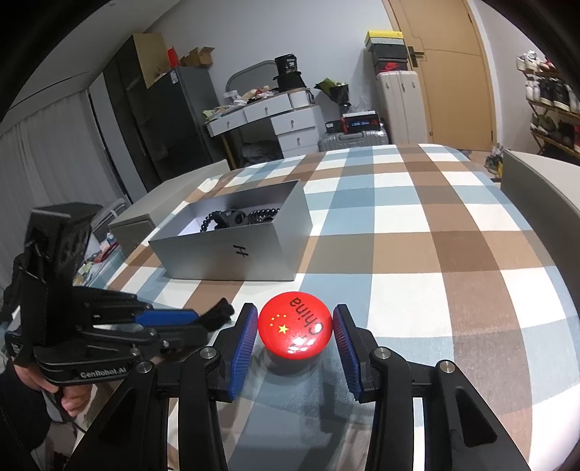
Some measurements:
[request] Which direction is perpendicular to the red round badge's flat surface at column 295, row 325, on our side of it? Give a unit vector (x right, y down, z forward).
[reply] x=0.01, y=-0.72, z=-0.69
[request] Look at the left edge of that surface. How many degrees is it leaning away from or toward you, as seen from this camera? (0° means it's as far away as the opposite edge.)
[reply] Toward by 2 degrees
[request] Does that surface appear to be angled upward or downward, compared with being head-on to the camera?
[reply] Up
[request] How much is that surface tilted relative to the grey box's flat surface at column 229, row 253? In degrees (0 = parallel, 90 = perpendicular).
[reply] 83 degrees
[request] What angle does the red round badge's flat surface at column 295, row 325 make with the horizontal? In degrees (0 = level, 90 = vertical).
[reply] 20 degrees
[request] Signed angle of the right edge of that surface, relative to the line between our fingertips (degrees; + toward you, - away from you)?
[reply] -2
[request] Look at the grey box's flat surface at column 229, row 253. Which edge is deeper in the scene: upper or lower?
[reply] Lower
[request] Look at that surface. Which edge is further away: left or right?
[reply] Left
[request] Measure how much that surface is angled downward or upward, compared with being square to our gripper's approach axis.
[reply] Down by 25 degrees
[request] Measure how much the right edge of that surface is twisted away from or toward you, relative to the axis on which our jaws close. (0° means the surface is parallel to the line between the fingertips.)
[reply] Toward by 14 degrees
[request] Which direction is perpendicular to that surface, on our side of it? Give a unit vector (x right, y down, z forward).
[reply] x=-0.26, y=0.57, z=-0.78
